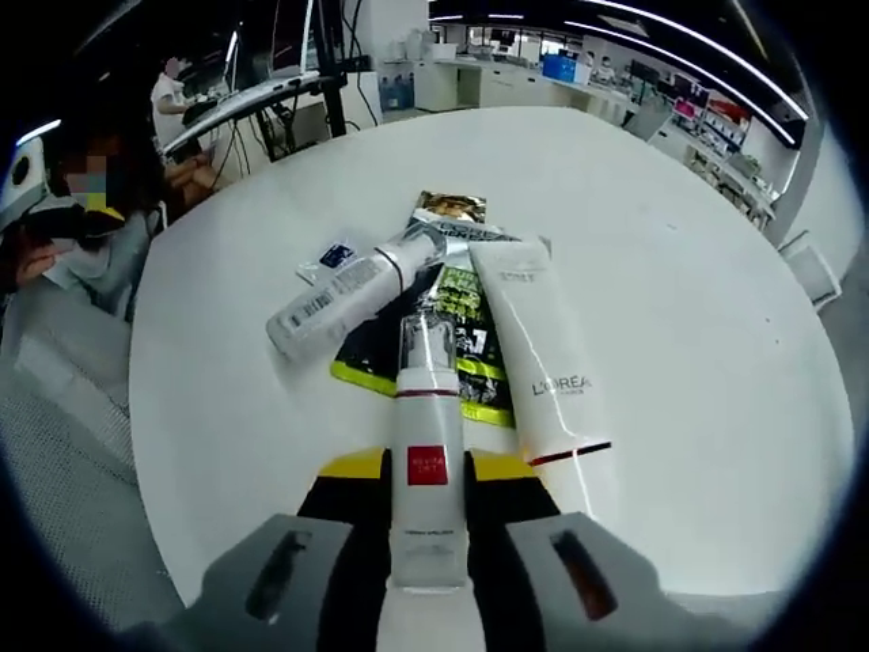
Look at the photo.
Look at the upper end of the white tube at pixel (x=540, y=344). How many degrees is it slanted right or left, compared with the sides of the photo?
Left by 16 degrees.
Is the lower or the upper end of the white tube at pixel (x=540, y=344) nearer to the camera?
Lower.
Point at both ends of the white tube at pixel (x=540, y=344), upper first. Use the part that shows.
(x=501, y=232) and (x=567, y=459)
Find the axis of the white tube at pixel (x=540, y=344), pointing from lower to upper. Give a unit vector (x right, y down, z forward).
(-0.01, -0.75, 0.66)
